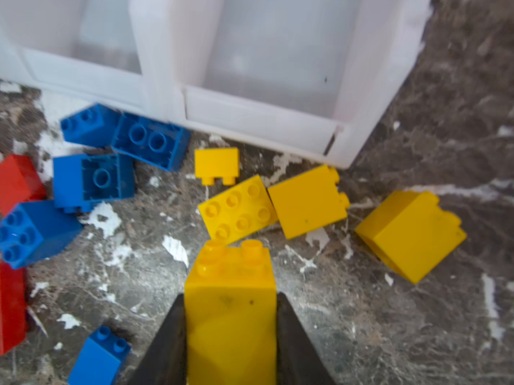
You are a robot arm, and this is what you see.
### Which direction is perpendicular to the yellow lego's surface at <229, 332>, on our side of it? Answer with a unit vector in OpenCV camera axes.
[0.06, 0.08, -1.00]

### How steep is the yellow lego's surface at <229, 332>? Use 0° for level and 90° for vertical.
6°

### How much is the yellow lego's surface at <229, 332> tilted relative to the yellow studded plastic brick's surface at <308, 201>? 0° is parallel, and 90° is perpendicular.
6°

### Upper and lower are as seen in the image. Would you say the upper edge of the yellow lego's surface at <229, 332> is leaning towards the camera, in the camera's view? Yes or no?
yes

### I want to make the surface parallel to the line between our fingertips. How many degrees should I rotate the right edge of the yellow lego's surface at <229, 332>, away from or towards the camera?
turn it away from the camera by 4°

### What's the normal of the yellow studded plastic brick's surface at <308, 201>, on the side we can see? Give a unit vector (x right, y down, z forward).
[-0.05, 0.04, -1.00]

